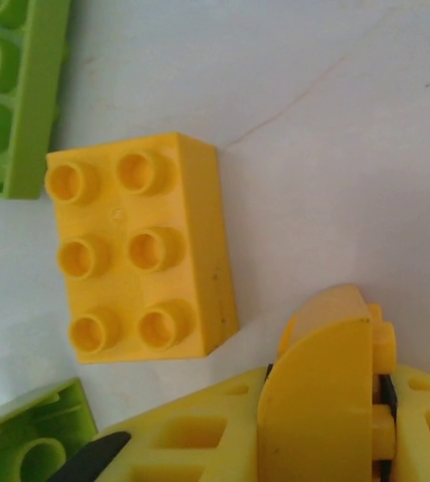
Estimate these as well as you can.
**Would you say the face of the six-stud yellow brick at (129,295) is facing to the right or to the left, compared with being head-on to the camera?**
to the left

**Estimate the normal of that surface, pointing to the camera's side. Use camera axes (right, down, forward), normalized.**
[-0.40, 0.06, -0.91]

